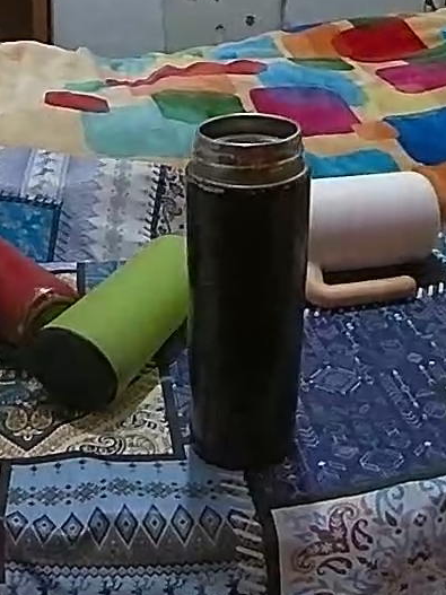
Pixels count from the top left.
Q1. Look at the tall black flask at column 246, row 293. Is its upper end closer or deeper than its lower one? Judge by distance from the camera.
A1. closer

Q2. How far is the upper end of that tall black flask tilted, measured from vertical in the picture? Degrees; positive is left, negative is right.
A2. 2

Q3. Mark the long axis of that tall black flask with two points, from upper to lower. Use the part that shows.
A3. column 239, row 112 and column 250, row 471

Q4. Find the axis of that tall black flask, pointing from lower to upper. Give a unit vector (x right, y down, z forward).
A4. x=-0.04, y=-0.86, z=-0.50

